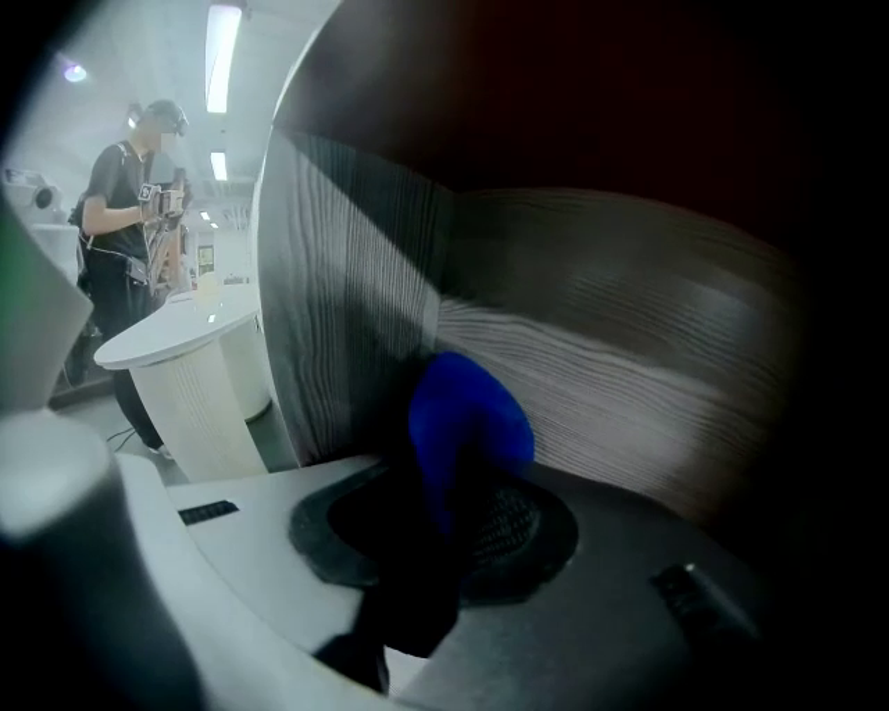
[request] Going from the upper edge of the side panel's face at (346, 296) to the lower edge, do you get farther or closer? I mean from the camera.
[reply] farther
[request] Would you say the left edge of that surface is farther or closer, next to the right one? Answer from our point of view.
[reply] closer
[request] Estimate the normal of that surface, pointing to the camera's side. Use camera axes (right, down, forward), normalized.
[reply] [0.75, 0.37, -0.55]
